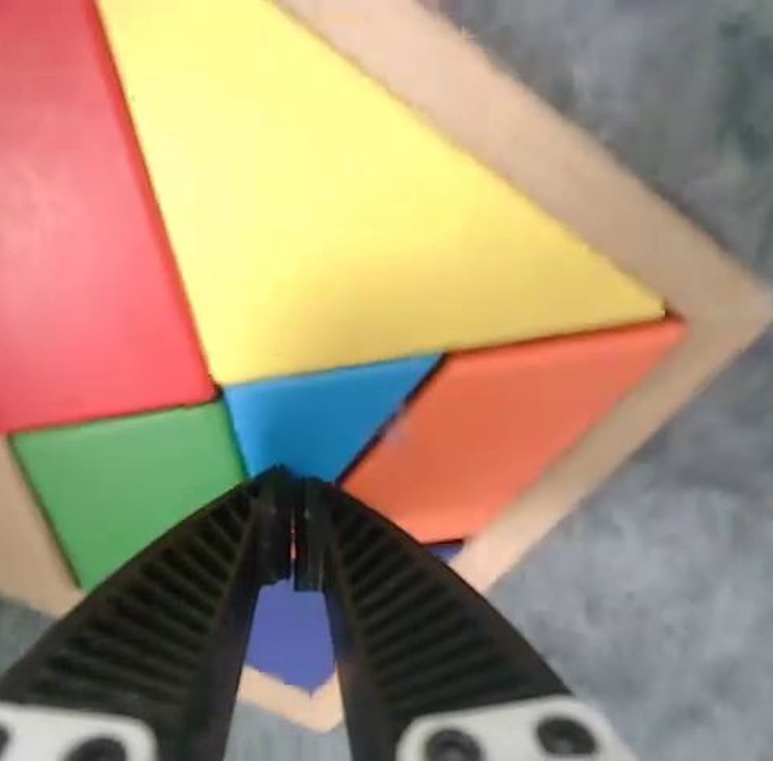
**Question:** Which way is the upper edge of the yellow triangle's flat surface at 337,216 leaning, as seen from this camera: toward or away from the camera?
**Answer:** toward

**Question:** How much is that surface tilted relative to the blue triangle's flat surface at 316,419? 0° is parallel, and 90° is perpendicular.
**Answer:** 1°

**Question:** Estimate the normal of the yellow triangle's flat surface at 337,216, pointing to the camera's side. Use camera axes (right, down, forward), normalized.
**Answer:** x=0.02, y=0.48, z=-0.88

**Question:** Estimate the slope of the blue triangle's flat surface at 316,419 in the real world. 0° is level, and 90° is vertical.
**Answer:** 1°

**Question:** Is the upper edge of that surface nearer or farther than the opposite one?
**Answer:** nearer

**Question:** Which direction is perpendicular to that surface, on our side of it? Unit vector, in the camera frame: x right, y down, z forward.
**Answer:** x=0.03, y=0.49, z=-0.87

